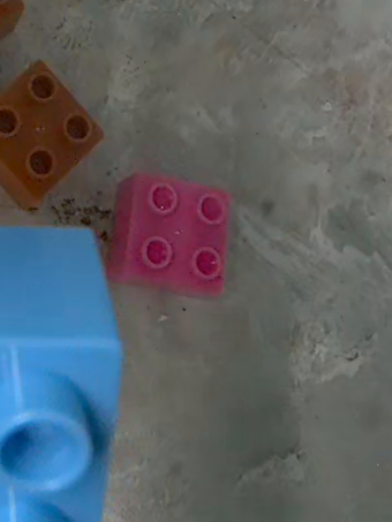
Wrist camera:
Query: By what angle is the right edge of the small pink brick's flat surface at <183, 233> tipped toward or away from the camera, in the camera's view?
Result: 22° away.
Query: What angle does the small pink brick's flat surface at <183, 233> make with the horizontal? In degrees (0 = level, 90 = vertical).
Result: 0°.
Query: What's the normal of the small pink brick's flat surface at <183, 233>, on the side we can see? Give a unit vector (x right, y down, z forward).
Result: x=0.39, y=-0.08, z=-0.92
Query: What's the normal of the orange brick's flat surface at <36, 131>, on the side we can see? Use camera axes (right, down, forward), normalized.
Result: x=0.43, y=0.01, z=-0.90
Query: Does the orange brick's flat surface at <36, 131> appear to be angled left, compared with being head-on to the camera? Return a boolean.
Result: False
